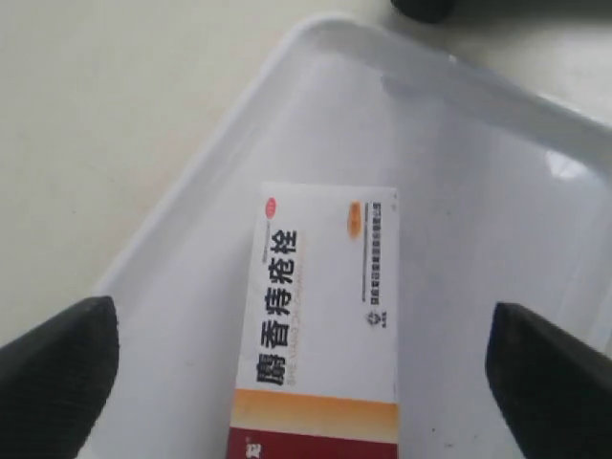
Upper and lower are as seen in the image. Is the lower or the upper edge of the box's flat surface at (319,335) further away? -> Upper
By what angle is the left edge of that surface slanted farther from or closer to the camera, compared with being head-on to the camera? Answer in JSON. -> {"direction": "none", "degrees": 0}
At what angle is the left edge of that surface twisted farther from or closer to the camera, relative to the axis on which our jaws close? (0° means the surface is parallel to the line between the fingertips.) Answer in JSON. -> {"direction": "farther", "degrees": 2}
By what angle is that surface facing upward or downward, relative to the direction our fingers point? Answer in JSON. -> {"direction": "up", "degrees": 44}
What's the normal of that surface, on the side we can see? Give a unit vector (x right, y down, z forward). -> x=-0.03, y=-0.35, z=-0.94
